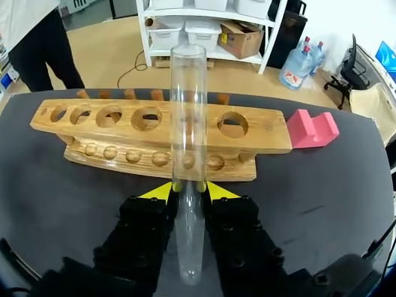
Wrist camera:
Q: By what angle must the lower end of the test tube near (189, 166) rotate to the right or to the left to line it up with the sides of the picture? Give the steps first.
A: Ends: lower (192, 284); upper (188, 44)
Result: Turn it to the left by 1°
